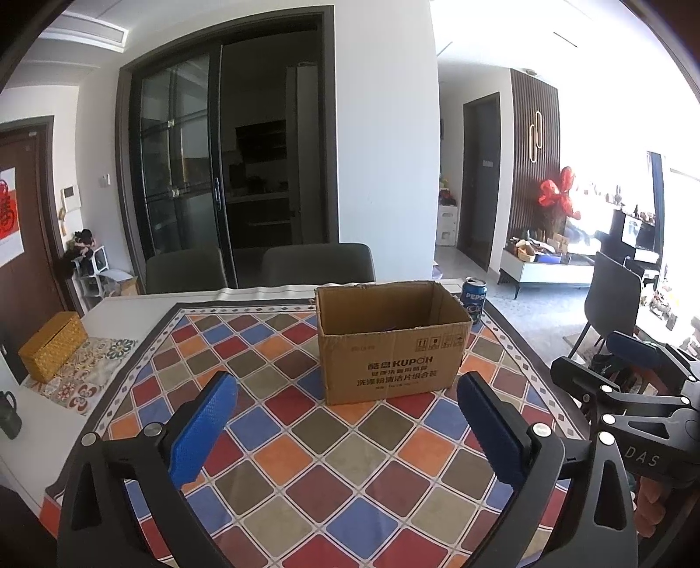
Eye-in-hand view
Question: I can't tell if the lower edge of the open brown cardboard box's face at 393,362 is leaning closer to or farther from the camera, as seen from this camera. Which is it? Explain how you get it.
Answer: Normal (right, down, forward): x=0.13, y=0.45, z=-0.88
Result: farther from the camera

